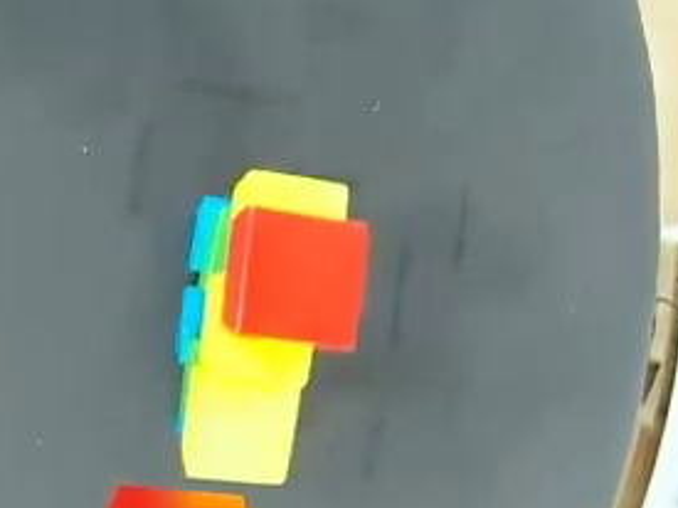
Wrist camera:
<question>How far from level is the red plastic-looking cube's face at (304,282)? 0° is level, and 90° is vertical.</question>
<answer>2°</answer>
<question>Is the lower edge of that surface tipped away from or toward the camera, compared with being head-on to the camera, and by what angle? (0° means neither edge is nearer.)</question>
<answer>0°</answer>
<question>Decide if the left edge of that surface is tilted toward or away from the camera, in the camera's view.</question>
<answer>Toward</answer>
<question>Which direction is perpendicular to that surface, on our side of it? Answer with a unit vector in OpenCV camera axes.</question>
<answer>x=0.29, y=-0.06, z=-0.96</answer>
